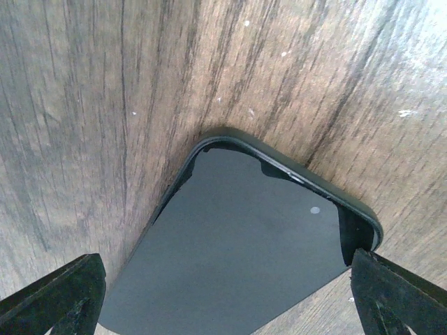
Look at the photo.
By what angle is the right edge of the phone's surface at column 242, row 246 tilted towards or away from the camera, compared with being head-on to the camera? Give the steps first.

Normal (right, down, forward): [-0.16, 0.53, -0.83]
Result: Towards the camera by 9°

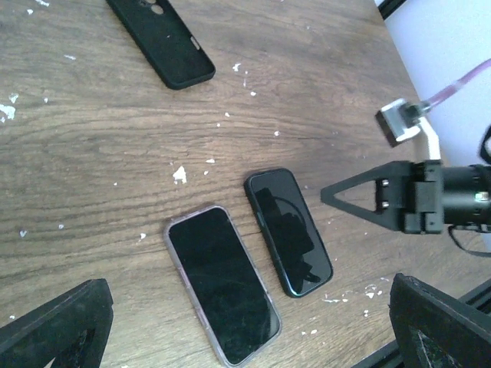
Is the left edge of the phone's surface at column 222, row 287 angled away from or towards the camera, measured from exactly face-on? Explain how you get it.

Normal (right, down, forward): [0.47, -0.36, -0.80]
Result: Towards the camera

